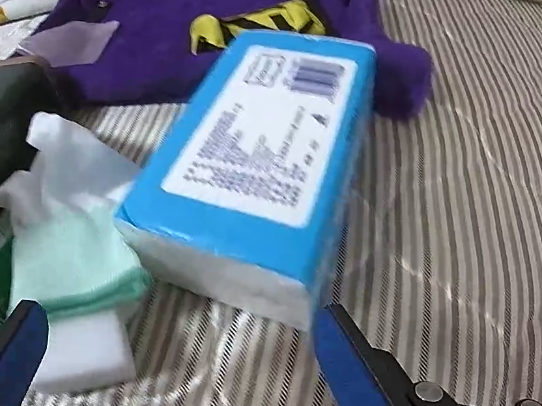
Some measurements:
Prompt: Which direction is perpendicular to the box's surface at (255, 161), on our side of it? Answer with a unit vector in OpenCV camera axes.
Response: [-0.07, -0.58, -0.81]

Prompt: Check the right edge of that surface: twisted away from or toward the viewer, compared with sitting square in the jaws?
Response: Toward.

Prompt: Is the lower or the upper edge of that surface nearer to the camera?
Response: Lower.

